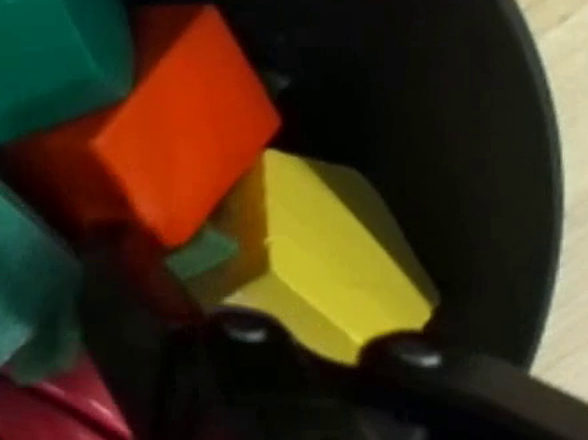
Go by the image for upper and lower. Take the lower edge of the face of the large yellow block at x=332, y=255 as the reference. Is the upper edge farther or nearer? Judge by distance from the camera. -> Farther
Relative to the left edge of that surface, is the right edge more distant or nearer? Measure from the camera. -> More distant
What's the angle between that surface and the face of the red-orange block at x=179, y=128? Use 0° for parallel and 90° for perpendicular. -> 33°
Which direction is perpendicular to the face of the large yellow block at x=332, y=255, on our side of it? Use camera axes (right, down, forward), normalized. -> x=0.76, y=-0.46, z=-0.45
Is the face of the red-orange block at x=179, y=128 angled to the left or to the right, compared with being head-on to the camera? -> Right
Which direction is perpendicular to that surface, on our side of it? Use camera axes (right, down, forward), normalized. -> x=0.72, y=0.06, z=-0.69
